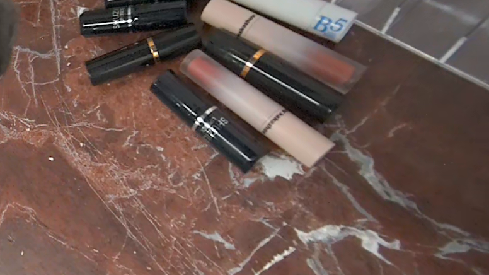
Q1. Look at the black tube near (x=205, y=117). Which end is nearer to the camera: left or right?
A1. right

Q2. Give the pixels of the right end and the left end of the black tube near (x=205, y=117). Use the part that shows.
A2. (x=258, y=162) and (x=158, y=77)

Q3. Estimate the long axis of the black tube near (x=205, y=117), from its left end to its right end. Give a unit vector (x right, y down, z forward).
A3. x=0.72, y=0.67, z=-0.15

